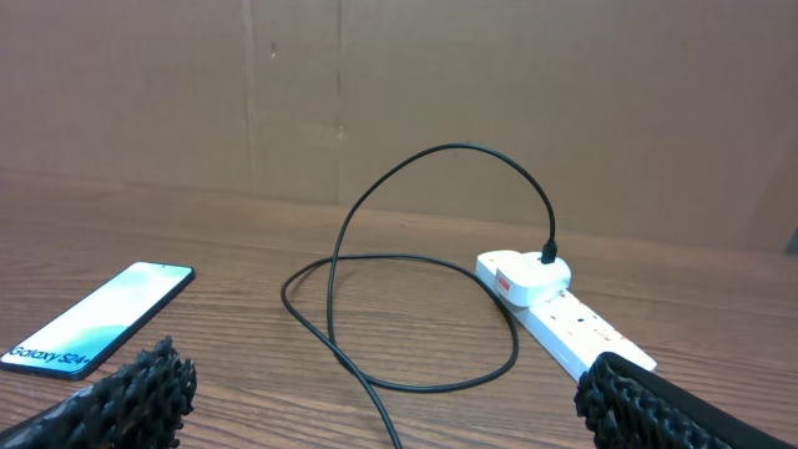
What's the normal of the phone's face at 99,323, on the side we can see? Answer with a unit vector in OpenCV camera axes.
x=0.04, y=-0.90, z=-0.43

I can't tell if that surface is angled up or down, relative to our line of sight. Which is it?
Up

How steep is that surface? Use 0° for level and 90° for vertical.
1 deg

